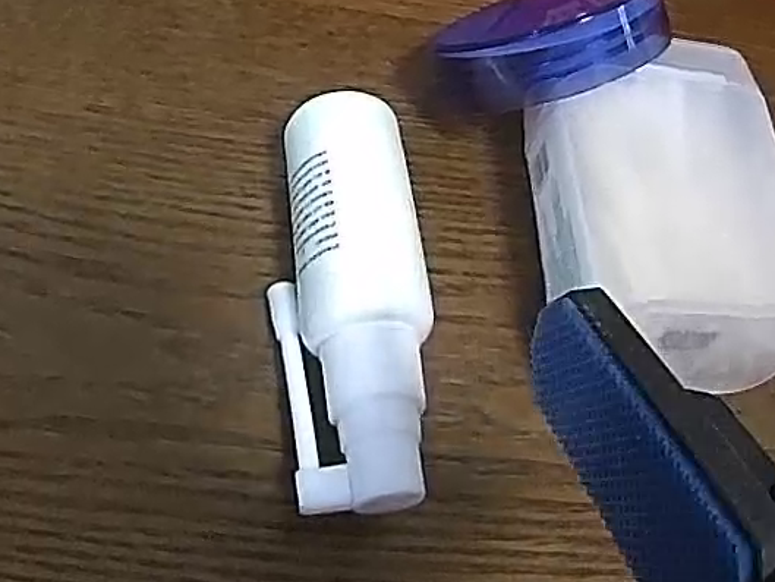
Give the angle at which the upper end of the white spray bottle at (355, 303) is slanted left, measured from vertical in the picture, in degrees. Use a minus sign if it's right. 3
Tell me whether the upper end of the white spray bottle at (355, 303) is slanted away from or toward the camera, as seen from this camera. away from the camera
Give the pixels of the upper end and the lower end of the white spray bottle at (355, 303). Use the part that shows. (341, 91) and (360, 515)
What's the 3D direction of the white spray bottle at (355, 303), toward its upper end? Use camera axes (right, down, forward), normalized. [-0.07, -0.93, 0.35]
